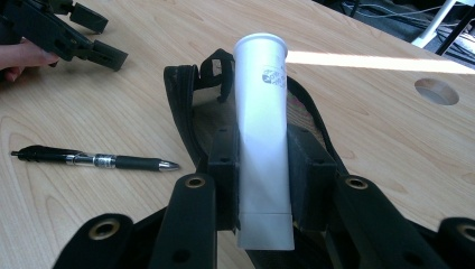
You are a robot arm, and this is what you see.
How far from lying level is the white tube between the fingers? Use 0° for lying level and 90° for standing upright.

20 degrees

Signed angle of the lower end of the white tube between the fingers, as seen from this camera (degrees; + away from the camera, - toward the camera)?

-19

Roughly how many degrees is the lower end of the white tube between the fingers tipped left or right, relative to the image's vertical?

right by 2 degrees

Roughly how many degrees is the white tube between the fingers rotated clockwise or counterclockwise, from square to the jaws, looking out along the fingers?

0 degrees

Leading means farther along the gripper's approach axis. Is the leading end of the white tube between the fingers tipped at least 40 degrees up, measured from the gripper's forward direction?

yes

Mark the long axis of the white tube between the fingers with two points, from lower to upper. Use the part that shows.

(x=266, y=249) and (x=259, y=33)

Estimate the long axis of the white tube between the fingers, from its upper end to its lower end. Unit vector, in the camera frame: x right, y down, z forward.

[0.00, 0.96, -0.29]

